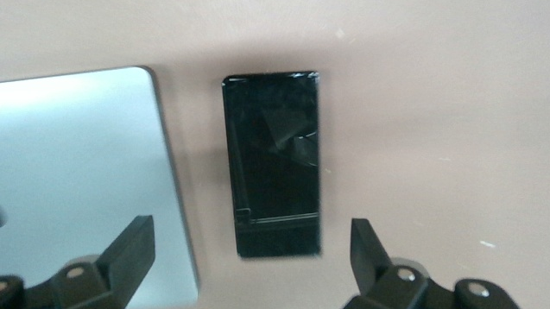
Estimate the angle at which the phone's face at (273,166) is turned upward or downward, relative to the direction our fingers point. downward by 7 degrees
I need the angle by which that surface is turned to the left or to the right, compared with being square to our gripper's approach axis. to the right by 1 degree
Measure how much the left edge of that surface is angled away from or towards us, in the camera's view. towards us by 1 degree
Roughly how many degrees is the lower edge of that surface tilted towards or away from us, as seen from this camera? away from us by 24 degrees
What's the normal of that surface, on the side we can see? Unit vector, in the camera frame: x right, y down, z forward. (0.02, 0.38, -0.92)
